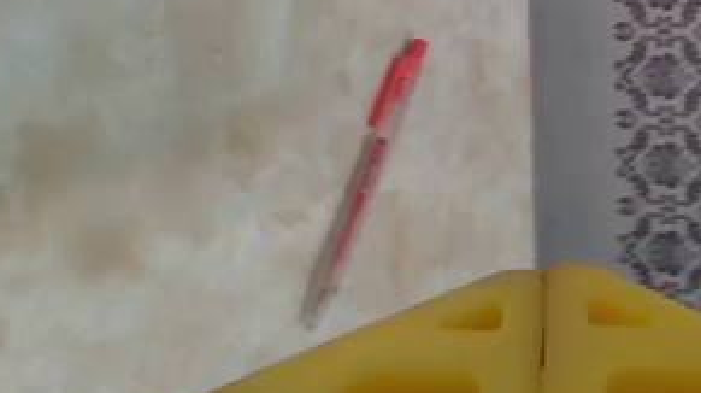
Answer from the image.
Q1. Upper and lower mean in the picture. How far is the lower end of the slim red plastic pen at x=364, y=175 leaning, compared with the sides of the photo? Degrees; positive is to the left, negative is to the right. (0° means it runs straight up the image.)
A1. 21

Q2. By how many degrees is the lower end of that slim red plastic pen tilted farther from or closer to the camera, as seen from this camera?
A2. closer by 19 deg

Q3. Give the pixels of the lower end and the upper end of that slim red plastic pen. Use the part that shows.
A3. x=307, y=323 and x=416, y=36

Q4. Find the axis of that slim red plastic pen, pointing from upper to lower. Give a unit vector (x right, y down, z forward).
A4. (-0.33, 0.89, -0.30)

